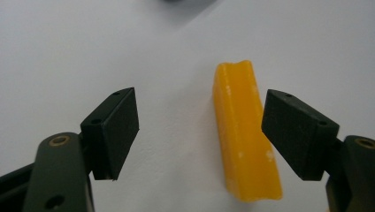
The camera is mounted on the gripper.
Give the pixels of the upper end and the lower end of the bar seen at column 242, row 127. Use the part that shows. column 231, row 61 and column 254, row 201
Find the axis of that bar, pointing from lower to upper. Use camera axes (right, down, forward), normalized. (-0.09, -0.96, 0.27)
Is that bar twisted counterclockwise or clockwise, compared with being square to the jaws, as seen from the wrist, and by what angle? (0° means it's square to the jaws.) CCW by 6 degrees
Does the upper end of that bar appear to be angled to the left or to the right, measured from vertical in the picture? left
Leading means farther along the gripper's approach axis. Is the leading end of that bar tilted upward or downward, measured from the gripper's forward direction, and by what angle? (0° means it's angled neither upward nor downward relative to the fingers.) up by 57 degrees
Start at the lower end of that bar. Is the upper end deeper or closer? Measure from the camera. deeper
